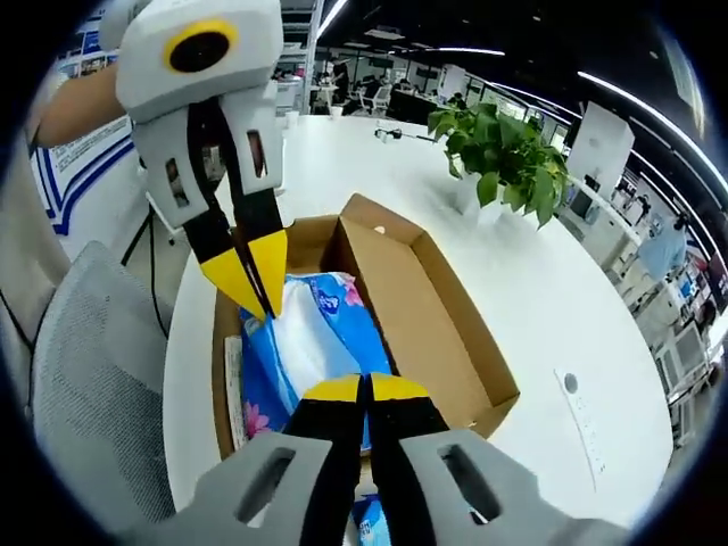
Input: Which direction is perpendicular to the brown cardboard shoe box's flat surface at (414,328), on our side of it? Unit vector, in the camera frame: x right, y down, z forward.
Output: [0.59, -0.64, -0.50]
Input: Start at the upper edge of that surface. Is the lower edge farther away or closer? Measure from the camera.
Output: closer
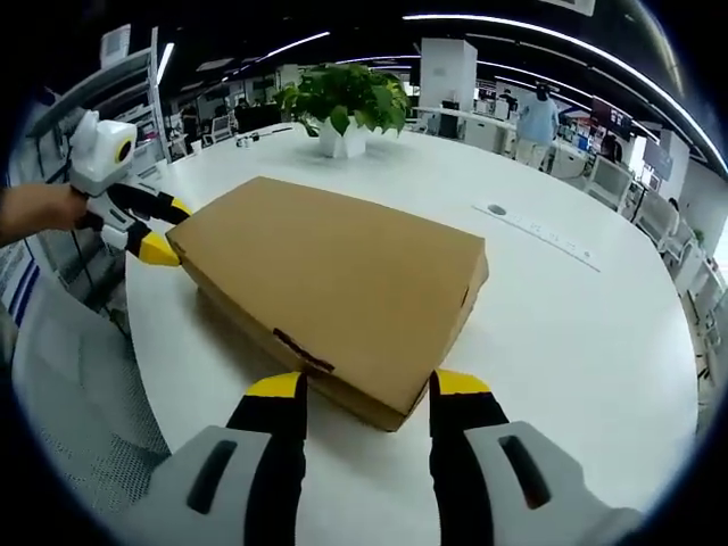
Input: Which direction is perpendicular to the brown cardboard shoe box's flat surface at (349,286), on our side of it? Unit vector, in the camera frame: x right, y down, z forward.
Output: [-0.02, -0.71, -0.70]
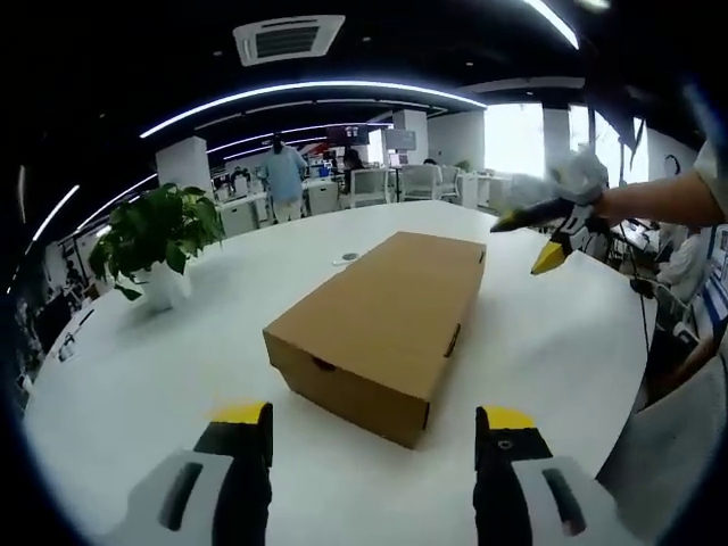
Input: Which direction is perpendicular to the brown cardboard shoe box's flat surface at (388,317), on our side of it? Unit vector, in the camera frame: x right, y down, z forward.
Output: [-0.08, -0.89, -0.45]
